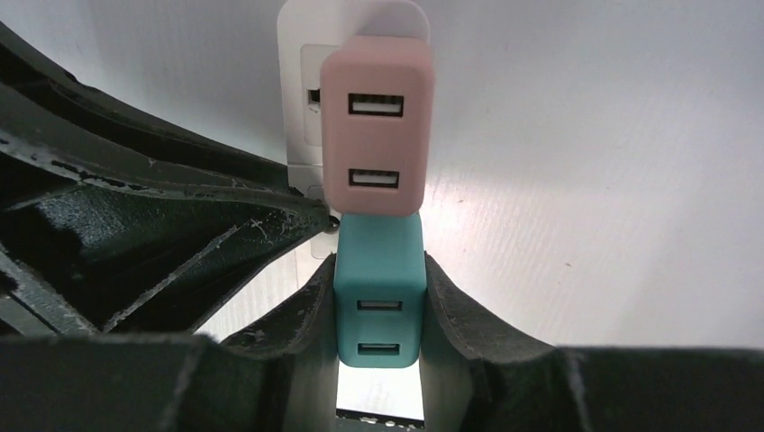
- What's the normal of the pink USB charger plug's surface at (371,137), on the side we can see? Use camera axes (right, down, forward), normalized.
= x=0.00, y=0.49, z=-0.87
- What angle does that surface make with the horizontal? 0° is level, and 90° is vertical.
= 3°
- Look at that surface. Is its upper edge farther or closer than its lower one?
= closer
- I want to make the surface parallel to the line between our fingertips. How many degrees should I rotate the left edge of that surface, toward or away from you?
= 0°
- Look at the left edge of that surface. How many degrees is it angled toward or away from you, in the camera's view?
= away from me by 1°
